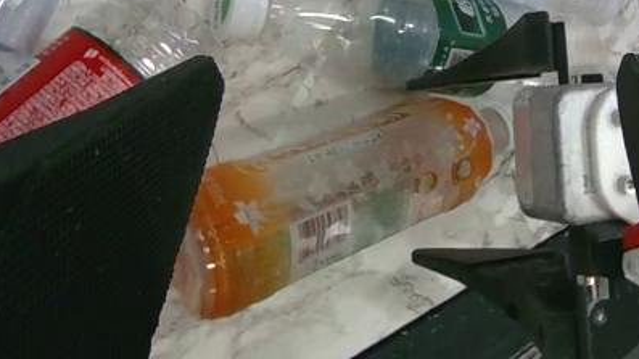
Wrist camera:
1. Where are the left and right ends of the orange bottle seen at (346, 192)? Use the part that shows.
(170, 272) and (504, 120)
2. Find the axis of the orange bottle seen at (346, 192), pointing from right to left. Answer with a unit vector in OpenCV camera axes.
x=-0.81, y=0.32, z=-0.48
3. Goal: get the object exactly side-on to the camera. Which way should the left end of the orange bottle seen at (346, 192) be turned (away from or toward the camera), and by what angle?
Turn it 32 deg away from the camera.
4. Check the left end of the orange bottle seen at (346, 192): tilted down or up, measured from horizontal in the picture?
Down.
